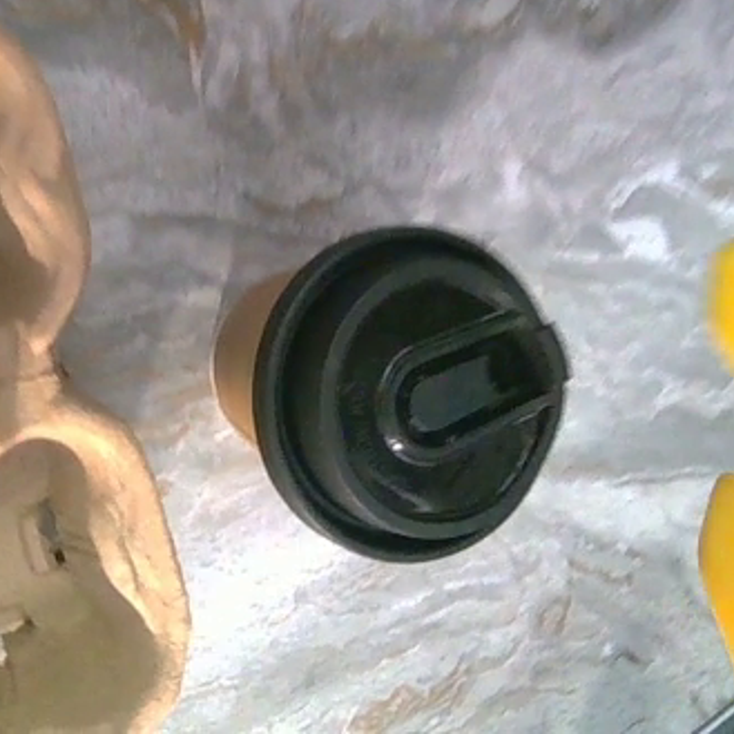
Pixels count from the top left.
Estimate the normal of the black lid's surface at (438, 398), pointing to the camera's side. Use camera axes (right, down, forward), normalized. [0.43, 0.09, -0.90]
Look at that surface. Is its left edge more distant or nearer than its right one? Nearer
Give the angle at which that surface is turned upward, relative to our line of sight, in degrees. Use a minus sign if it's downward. -8
